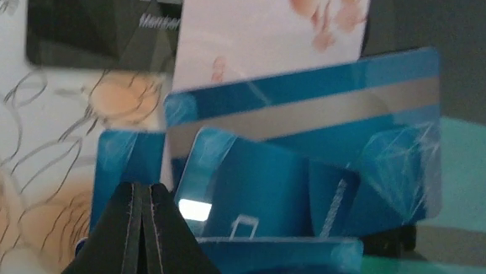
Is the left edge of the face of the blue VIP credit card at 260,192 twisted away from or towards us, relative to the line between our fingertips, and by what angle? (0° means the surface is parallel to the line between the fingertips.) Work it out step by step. Normal (right, down, forward): [0.44, 0.24, -0.86]
Line between the fingertips: [0.97, -0.04, 0.25]
Result: towards by 11 degrees
